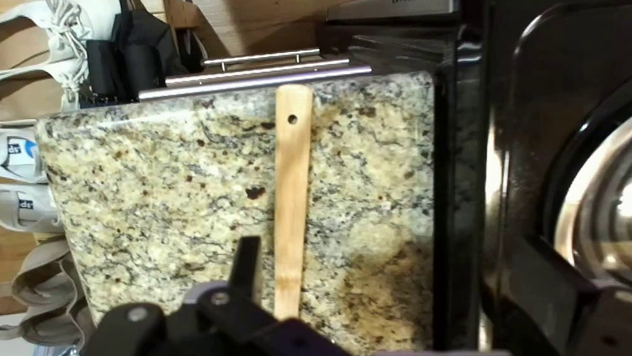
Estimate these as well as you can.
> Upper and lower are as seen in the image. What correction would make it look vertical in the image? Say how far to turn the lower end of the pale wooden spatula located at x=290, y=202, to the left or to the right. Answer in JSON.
{"turn": "right", "degrees": 2}
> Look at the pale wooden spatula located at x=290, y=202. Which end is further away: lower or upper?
lower
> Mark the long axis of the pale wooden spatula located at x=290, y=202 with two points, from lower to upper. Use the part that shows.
x=286, y=319 and x=294, y=84
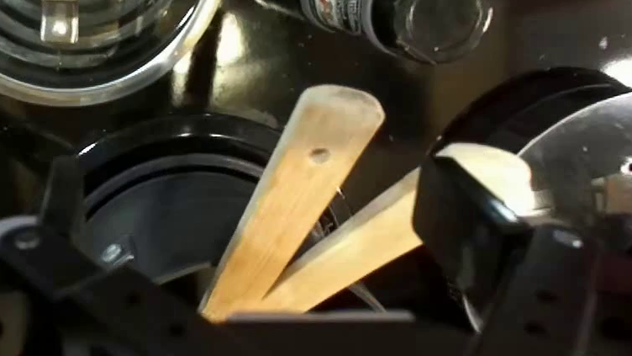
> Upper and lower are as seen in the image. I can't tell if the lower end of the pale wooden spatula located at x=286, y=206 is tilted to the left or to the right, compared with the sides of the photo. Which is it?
left
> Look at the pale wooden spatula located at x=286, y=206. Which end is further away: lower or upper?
lower
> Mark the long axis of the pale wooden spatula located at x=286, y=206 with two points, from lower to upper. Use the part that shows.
x=217, y=324 and x=355, y=87
